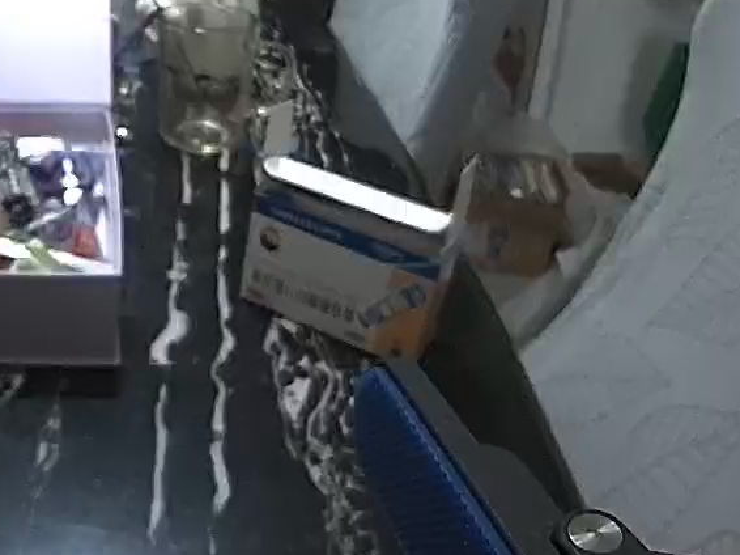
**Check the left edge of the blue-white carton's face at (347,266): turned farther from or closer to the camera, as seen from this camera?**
Farther from the camera

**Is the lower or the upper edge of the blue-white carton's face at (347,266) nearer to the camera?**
The upper edge

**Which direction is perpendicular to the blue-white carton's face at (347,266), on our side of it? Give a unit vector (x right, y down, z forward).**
[-0.39, 0.39, -0.84]

